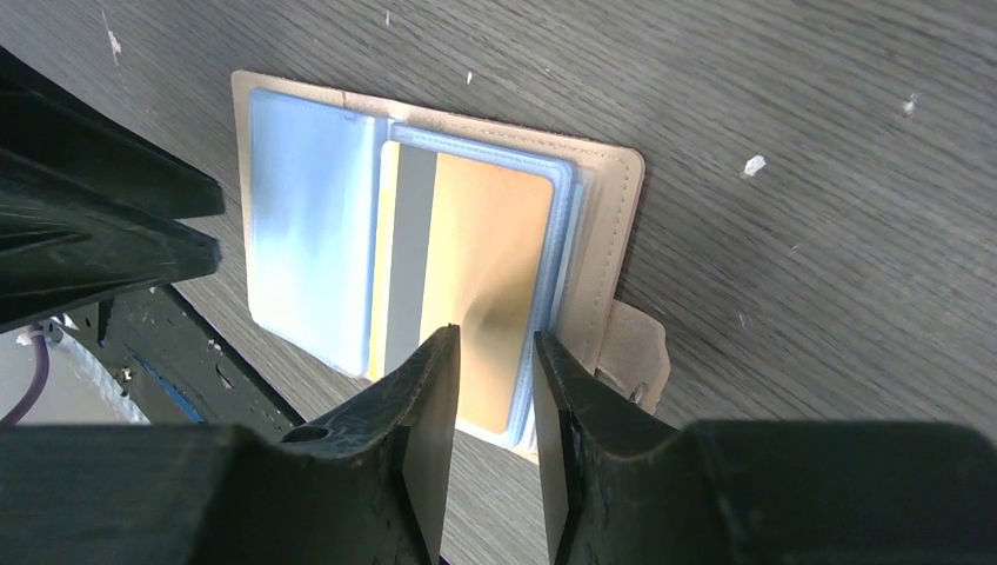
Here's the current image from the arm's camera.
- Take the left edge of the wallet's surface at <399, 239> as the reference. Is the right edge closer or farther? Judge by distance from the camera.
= Closer.
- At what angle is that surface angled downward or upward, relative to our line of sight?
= 15° down.
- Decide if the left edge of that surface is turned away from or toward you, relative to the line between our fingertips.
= Away.
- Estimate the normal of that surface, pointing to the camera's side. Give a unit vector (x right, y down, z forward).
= x=-0.52, y=0.26, z=-0.81
